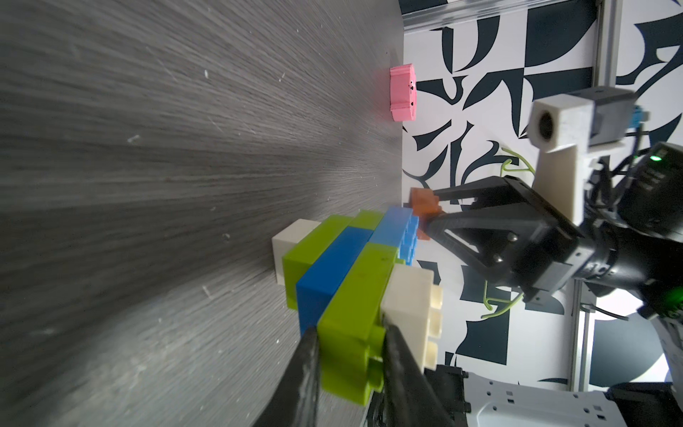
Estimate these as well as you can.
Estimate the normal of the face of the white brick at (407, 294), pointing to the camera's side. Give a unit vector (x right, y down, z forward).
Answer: [0.00, -0.91, -0.42]
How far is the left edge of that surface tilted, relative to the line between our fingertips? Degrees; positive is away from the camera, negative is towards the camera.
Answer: -1
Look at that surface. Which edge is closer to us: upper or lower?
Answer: the lower edge
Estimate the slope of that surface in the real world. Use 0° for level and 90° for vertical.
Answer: 83 deg
